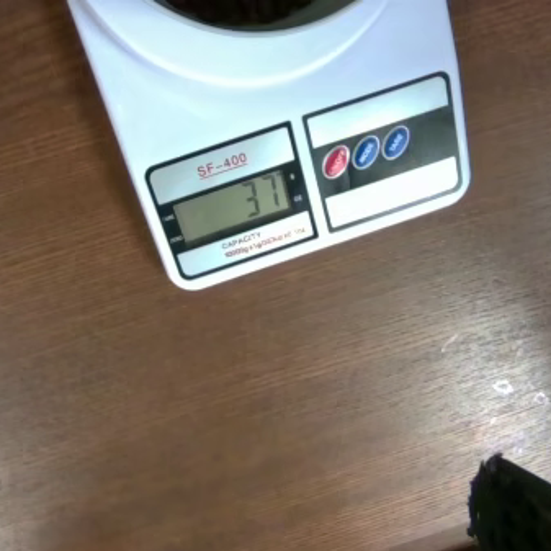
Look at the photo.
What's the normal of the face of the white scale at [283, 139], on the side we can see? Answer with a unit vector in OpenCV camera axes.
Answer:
x=0.20, y=0.33, z=-0.92
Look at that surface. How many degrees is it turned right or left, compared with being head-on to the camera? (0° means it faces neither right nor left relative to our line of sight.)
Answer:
13° right
